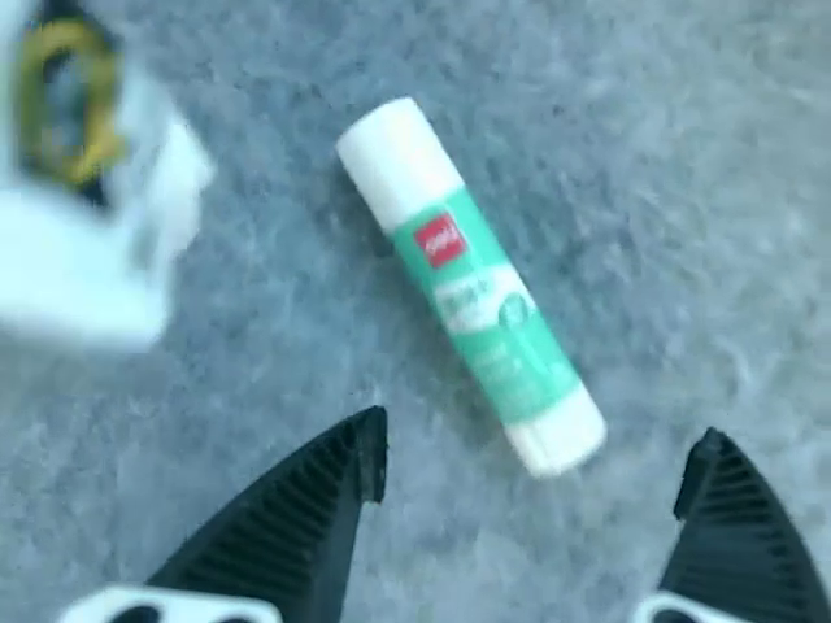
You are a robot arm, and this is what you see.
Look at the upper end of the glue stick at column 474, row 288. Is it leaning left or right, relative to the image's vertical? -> Left
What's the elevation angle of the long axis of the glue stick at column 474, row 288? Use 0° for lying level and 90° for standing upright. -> 3 degrees
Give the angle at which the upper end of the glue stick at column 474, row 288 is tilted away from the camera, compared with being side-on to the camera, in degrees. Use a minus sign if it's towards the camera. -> 0
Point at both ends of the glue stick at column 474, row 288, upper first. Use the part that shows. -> column 372, row 110 and column 575, row 466
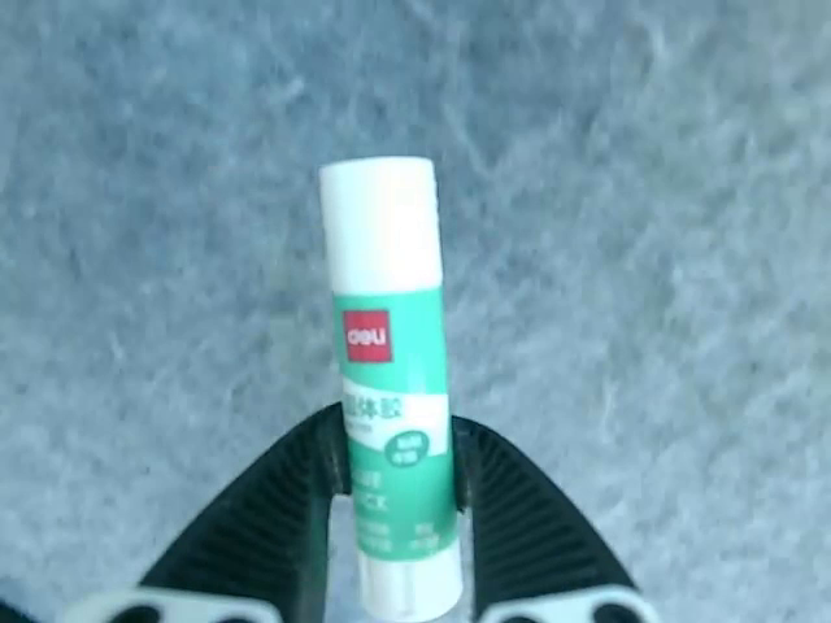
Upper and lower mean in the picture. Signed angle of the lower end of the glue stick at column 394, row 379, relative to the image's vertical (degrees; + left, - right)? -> -5
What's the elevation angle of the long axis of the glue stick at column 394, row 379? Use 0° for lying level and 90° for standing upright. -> 15 degrees
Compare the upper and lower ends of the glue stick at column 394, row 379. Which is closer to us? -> Upper
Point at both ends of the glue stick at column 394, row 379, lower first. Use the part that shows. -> column 416, row 621 and column 373, row 158
